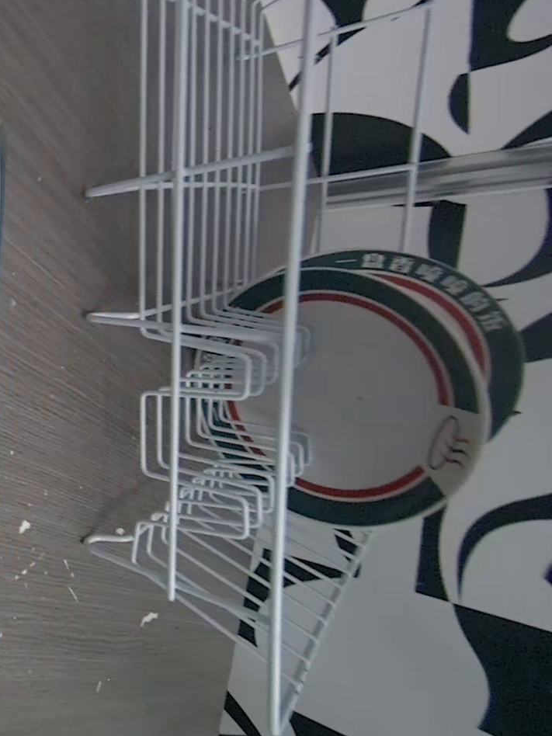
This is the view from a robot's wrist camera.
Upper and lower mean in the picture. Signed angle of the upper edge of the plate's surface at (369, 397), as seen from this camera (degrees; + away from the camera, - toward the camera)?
-6
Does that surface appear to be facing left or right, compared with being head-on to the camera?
left
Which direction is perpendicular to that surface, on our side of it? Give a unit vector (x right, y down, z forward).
x=-0.52, y=0.07, z=-0.85
